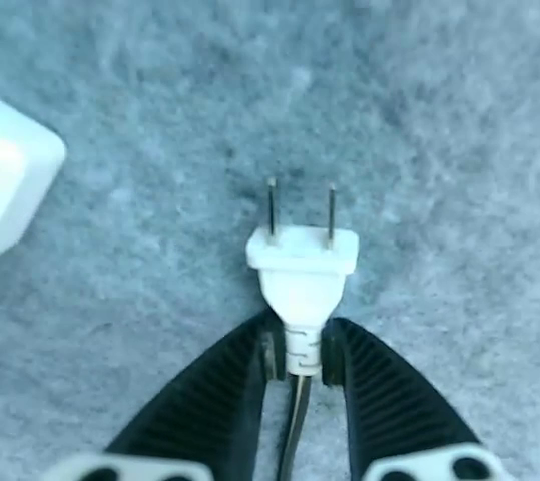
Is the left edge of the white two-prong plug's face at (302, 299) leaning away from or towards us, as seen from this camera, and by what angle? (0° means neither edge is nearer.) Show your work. Normal (right, down, forward): x=-0.11, y=0.49, z=-0.87
Result: 3 degrees away
